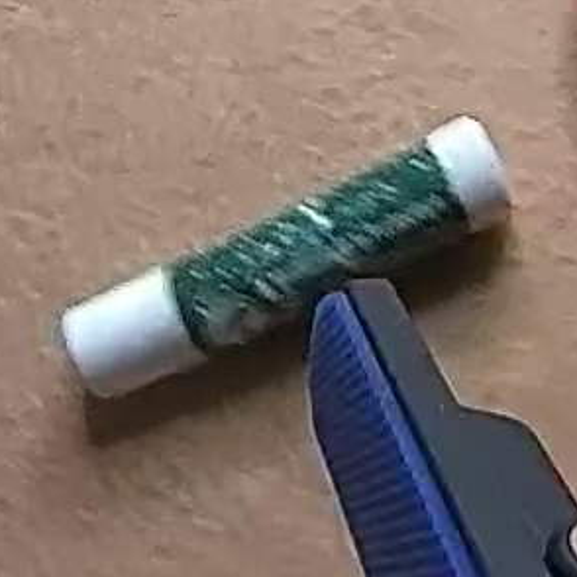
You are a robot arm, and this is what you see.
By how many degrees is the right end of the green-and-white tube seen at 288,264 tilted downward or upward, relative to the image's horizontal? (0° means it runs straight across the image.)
27° up
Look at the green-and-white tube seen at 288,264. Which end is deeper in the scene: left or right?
Left
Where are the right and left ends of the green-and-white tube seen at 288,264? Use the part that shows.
497,152 and 74,368
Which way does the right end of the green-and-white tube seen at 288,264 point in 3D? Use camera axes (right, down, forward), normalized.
(0.88, -0.44, -0.16)
